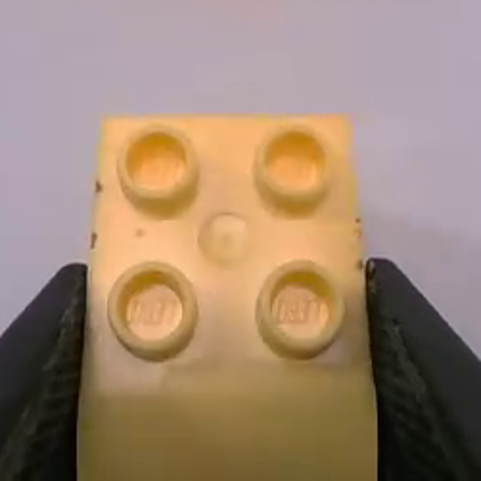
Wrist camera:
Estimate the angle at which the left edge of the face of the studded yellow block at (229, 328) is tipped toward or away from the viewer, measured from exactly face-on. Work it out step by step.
Normal (right, down, forward): x=0.04, y=-0.18, z=-0.98
Result: 1° toward.
